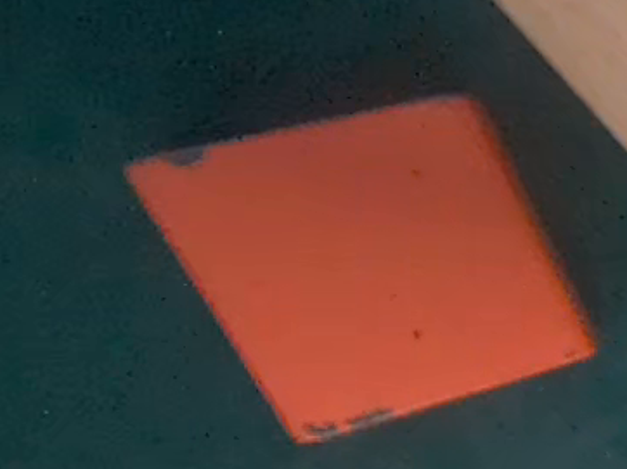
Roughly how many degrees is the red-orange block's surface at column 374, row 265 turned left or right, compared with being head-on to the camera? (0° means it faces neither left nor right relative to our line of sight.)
left by 13 degrees
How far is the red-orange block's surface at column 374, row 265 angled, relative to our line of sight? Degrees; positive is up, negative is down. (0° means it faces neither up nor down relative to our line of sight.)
-6
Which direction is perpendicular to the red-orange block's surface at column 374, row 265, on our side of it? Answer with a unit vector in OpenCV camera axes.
[-0.24, 0.09, -0.97]
